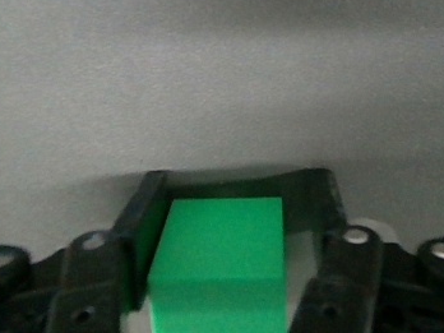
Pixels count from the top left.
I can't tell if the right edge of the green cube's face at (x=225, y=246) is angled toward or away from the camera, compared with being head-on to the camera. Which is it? Toward.
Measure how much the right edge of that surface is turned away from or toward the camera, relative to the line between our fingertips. 2 deg toward.
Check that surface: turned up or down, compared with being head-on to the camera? Up.
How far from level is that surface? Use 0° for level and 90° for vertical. 89 deg.
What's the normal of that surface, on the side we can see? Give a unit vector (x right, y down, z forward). [-0.09, -0.86, -0.51]
